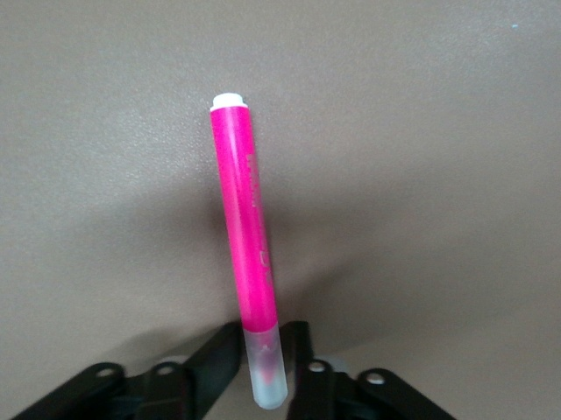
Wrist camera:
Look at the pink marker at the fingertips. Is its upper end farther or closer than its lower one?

closer

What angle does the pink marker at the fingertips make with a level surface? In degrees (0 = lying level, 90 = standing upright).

0°

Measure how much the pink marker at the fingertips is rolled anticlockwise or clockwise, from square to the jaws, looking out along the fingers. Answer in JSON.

{"direction": "anticlockwise", "degrees": 6}

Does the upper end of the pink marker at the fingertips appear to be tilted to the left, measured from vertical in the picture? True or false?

true

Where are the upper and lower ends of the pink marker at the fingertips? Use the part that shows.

(226, 93) and (271, 408)

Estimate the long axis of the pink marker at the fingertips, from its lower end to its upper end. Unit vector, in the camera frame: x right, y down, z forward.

(-0.12, -0.98, -0.14)

